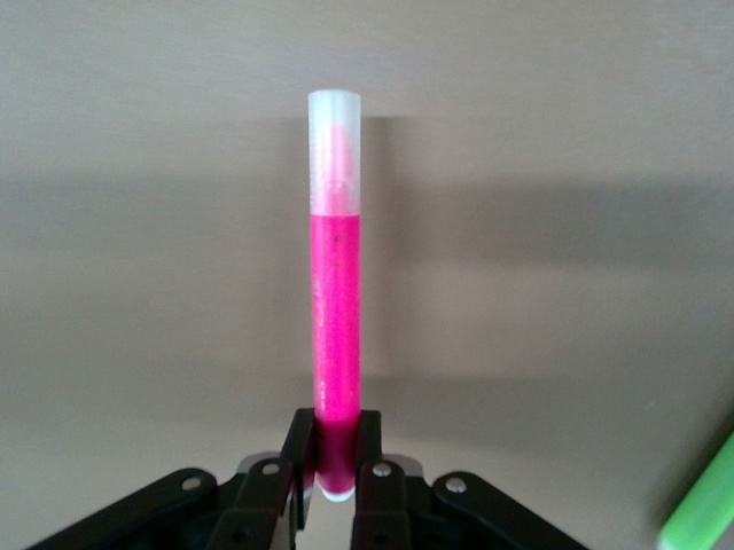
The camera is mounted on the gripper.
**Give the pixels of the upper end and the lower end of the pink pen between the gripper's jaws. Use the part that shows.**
(332, 90) and (339, 501)

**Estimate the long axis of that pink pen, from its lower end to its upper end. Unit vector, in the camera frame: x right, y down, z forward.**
x=0.00, y=-0.99, z=-0.15

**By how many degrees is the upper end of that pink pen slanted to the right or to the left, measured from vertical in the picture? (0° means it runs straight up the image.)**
1° to the left

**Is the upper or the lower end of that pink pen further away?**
The lower end

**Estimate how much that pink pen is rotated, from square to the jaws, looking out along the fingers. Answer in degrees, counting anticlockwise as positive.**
0

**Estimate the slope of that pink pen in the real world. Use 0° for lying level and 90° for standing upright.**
8°

